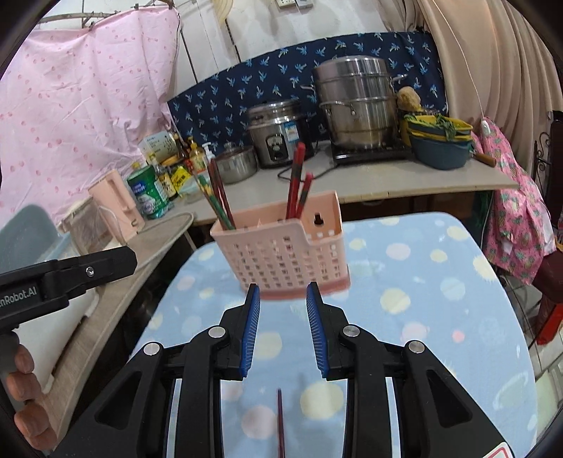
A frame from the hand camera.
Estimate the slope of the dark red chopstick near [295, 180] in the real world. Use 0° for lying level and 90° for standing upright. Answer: 67 degrees.
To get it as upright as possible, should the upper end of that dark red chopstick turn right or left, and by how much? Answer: Turn it 21 degrees left.
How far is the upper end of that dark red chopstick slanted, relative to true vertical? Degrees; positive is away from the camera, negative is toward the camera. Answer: -10
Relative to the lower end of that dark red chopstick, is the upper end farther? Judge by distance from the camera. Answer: No.
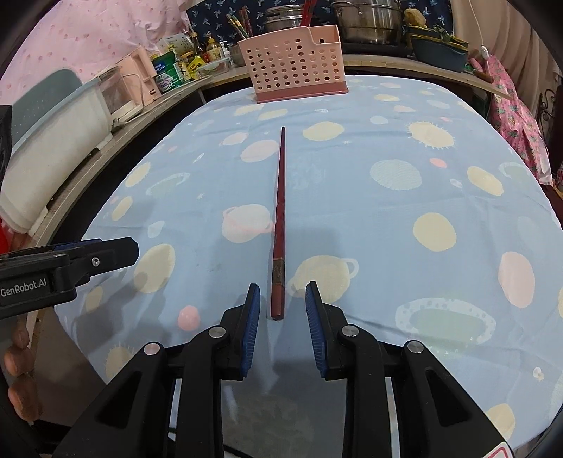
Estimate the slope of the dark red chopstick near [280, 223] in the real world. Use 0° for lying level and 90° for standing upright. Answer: 1 degree.
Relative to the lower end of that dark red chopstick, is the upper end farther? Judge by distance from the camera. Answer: Yes.
